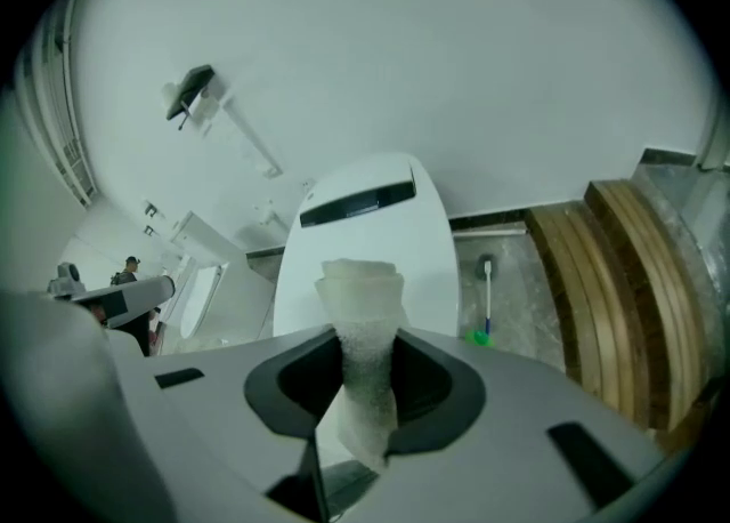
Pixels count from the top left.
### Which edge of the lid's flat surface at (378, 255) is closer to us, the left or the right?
right

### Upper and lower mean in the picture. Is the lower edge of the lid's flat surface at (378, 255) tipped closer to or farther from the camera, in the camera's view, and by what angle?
23 deg closer

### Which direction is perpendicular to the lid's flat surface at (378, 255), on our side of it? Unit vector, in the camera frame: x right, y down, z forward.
(-0.41, -0.34, -0.85)

